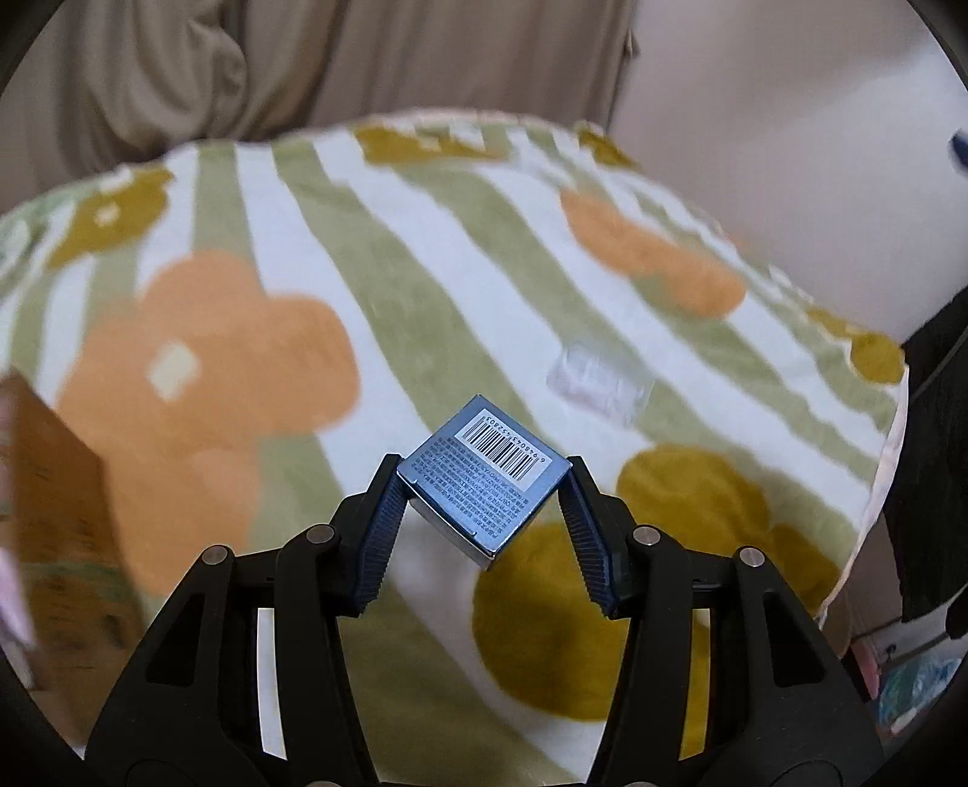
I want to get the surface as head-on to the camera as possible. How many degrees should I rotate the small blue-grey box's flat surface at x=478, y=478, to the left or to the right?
turn it 2 deg left
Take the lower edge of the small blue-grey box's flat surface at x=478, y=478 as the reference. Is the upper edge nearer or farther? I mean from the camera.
farther
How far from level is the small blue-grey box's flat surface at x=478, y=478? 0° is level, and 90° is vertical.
9 deg
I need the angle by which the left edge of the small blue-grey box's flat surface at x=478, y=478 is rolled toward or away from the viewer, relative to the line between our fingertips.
2 deg toward
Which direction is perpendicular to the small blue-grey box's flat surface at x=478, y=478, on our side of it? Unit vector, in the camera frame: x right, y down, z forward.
[0.04, -0.55, -0.83]
